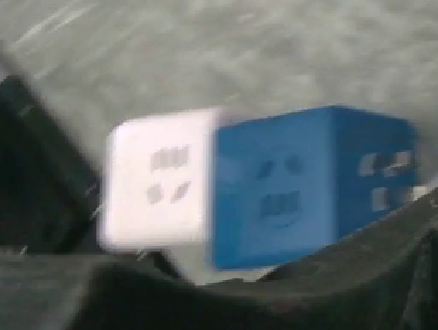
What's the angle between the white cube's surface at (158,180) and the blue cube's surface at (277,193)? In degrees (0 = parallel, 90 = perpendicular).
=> 1°
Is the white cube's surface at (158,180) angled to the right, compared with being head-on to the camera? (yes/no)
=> no
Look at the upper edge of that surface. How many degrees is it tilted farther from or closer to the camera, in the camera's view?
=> 6° farther
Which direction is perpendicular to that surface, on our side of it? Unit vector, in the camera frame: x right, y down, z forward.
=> x=-0.71, y=-0.09, z=-0.70
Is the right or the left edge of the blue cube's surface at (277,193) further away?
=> left
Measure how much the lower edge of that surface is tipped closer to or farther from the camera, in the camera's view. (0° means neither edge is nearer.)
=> 3° closer
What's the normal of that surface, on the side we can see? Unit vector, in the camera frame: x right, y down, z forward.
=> x=-0.72, y=-0.08, z=-0.69
